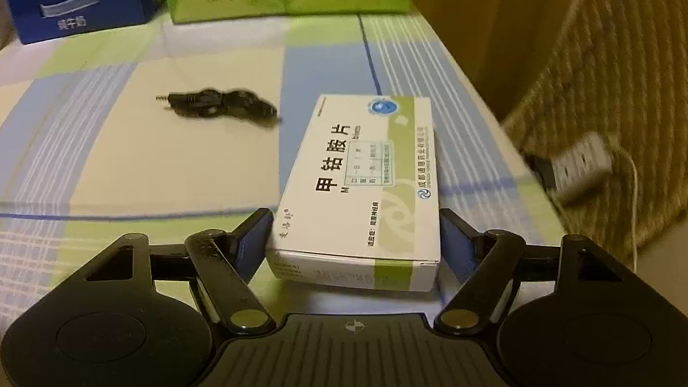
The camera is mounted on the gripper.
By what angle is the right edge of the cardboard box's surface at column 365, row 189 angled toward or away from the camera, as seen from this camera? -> 1 degree toward the camera
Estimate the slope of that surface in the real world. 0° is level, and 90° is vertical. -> 5 degrees
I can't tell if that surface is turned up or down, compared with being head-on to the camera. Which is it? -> Up
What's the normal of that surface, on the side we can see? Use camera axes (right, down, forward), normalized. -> [-0.05, -0.63, -0.78]
